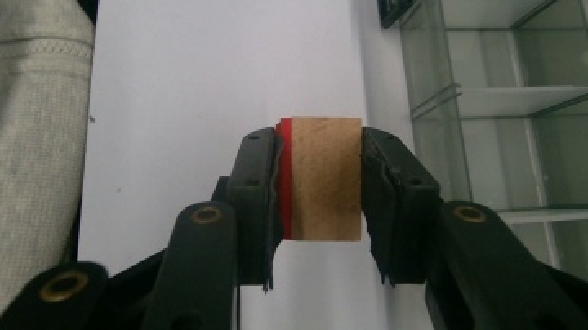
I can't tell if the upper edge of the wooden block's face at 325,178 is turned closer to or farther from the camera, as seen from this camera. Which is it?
closer to the camera
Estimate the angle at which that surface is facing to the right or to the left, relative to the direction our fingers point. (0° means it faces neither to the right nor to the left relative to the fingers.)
2 deg to the right
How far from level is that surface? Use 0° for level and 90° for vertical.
14 deg
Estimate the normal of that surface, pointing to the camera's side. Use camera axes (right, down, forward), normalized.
[0.05, 0.11, -0.99]
